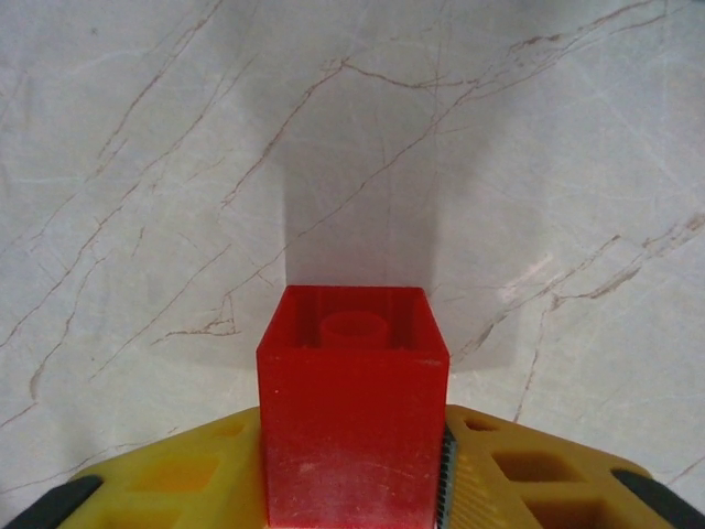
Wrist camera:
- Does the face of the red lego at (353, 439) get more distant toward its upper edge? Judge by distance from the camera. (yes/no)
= no
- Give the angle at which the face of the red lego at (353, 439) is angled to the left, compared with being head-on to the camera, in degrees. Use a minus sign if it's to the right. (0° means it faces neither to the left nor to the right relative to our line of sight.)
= 0
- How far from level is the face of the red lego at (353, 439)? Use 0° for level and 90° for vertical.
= 1 degree
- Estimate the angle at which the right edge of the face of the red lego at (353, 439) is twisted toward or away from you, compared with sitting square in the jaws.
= 0 degrees
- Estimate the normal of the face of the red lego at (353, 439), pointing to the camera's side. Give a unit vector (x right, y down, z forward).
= x=0.00, y=0.28, z=-0.96
